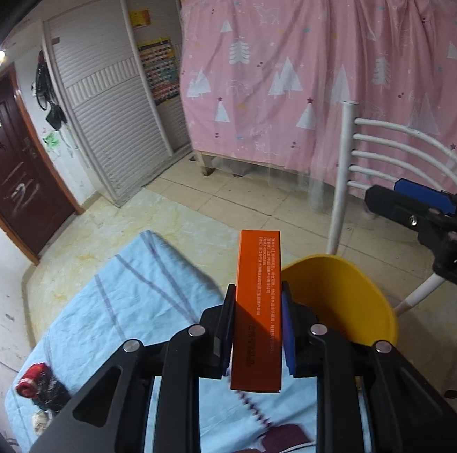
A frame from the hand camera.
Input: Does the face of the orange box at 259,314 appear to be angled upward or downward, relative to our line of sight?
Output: Up.
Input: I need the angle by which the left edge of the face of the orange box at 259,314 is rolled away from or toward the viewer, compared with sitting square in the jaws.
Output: Away by 2°.
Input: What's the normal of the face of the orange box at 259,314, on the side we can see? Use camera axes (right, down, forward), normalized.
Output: [-0.13, -0.64, -0.75]
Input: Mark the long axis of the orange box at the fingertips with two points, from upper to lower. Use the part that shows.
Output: 260,230 and 253,392
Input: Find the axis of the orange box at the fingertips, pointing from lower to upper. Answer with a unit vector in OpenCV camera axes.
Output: [0.12, -0.76, 0.63]
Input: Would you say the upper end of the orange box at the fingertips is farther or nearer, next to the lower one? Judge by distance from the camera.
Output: Farther.
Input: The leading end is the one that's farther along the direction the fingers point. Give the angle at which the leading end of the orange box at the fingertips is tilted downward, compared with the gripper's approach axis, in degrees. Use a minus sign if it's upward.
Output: -38
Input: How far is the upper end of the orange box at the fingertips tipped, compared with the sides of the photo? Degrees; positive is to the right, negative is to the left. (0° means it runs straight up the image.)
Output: 3
